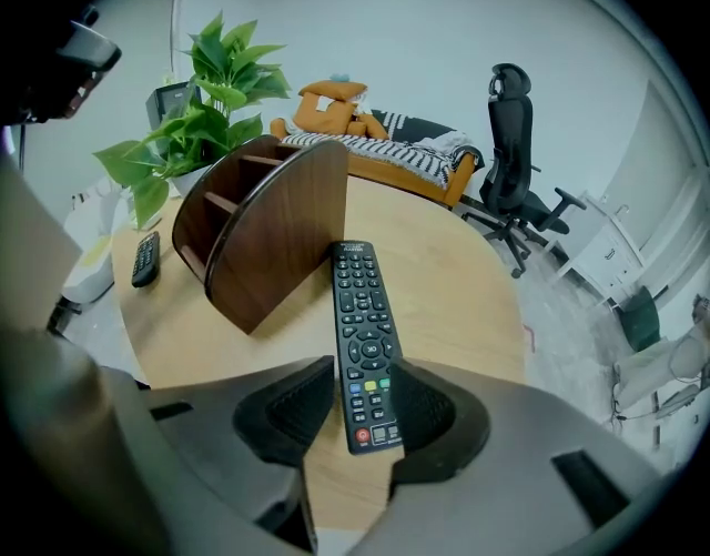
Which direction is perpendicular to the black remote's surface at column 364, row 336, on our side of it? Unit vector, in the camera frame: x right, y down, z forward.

(0.07, -0.61, -0.79)

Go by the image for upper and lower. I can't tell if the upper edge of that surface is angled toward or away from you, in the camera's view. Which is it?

away from me

